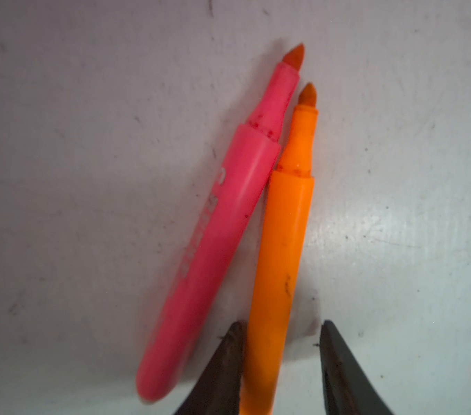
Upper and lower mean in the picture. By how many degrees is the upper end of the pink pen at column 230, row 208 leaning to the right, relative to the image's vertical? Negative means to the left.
23

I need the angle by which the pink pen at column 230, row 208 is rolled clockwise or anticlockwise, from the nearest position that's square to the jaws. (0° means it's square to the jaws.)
clockwise by 26 degrees

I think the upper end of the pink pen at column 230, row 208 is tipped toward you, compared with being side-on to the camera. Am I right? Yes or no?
yes

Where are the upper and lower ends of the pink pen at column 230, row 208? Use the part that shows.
column 299, row 42 and column 150, row 403

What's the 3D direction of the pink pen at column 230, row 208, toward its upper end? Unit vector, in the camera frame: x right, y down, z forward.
(0.39, -0.89, -0.24)

